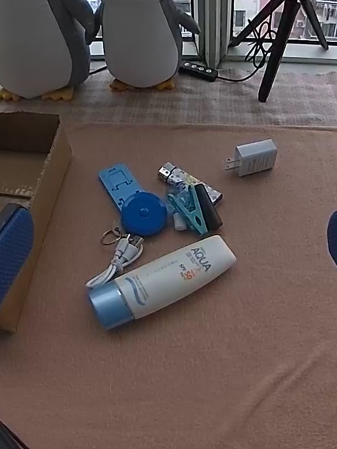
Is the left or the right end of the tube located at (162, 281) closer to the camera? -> The left end.
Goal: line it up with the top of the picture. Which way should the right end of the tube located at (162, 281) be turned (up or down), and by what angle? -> Turn it 27 deg down.
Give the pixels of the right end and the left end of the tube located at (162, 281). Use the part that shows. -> (228, 244) and (94, 314)
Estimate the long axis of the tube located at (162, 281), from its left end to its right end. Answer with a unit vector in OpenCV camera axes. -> (0.86, -0.44, 0.28)
